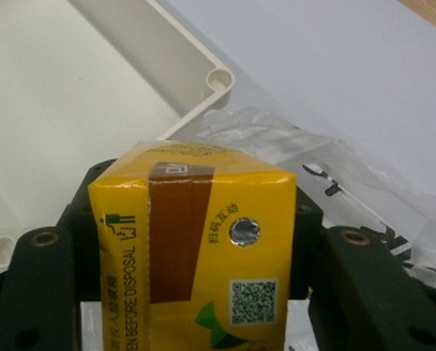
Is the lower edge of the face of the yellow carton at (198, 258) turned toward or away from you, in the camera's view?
away

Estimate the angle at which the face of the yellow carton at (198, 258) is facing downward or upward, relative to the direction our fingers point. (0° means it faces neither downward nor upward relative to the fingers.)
8 deg up

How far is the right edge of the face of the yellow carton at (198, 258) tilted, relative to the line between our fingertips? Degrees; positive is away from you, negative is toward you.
-1

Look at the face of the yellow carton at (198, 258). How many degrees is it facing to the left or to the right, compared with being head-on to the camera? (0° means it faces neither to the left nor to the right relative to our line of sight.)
5 deg right

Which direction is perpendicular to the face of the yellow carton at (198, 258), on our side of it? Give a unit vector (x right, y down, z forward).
(0.15, 0.18, -0.97)

